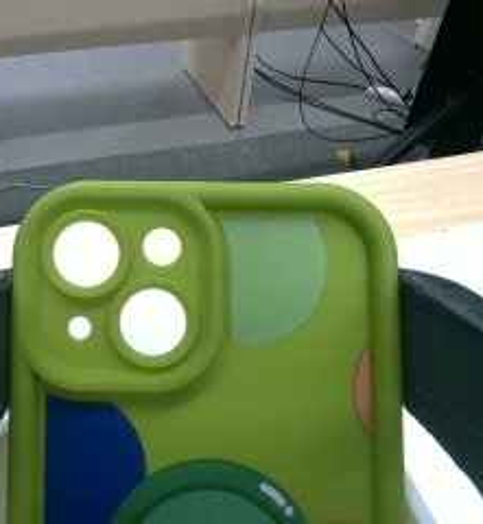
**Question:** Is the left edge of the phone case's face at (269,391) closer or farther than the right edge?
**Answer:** closer

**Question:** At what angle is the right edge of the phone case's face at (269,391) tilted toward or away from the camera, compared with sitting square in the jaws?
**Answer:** away by 1 deg

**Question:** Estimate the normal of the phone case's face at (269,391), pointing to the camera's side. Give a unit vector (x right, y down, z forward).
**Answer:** [0.18, -0.05, -0.98]

